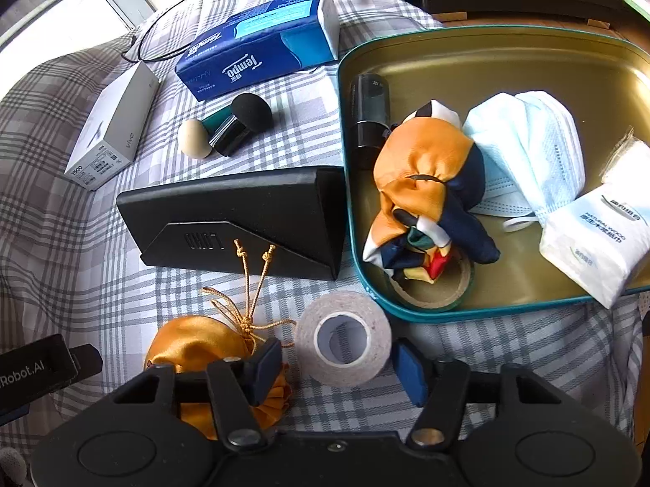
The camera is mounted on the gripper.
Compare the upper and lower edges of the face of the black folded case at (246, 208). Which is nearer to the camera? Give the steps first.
Normal (right, down, forward): x=-0.30, y=0.54, z=-0.79
Result: The upper edge.
